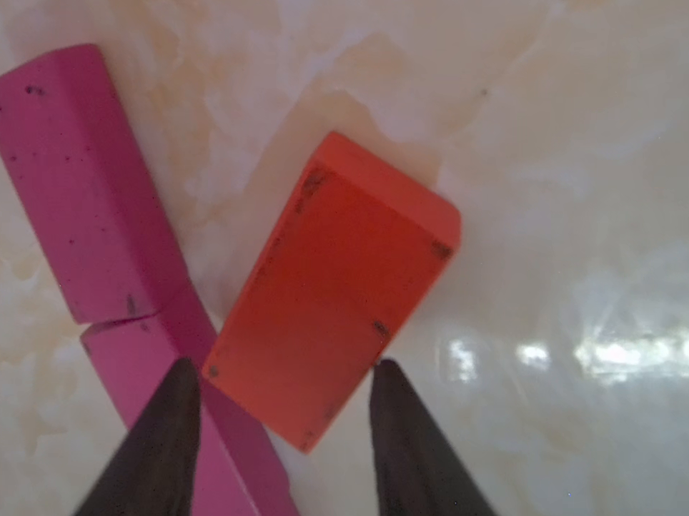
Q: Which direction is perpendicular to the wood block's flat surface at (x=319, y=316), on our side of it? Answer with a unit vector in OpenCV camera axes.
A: x=-0.19, y=0.49, z=-0.85
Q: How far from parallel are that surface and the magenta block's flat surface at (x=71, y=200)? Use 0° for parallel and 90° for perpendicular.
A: 3°
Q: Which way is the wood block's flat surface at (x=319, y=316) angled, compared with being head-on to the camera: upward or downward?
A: down
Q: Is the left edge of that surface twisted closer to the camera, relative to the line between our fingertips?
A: no
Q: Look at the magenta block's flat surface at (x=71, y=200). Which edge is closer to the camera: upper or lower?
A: upper
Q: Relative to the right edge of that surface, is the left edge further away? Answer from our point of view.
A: yes
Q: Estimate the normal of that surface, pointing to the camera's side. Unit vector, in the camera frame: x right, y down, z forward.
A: x=-0.24, y=0.51, z=-0.83
